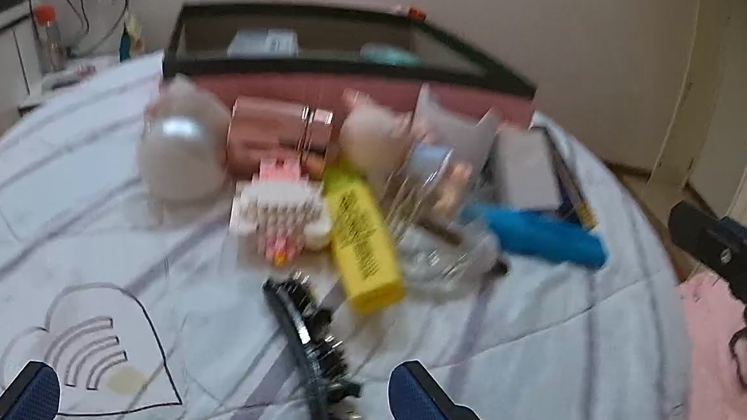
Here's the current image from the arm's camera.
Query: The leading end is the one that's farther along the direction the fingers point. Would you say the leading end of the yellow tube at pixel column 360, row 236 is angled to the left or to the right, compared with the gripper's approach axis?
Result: right
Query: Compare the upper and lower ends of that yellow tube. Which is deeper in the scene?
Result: upper
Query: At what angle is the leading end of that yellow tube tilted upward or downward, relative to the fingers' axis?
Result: 23° up
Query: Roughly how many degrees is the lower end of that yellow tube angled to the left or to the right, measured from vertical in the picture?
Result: 14° right
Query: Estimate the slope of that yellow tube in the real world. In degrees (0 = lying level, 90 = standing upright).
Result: 6°
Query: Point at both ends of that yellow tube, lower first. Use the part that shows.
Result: column 376, row 311 and column 339, row 161
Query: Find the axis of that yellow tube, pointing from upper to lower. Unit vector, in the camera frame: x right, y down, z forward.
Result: (0.18, 0.53, -0.83)
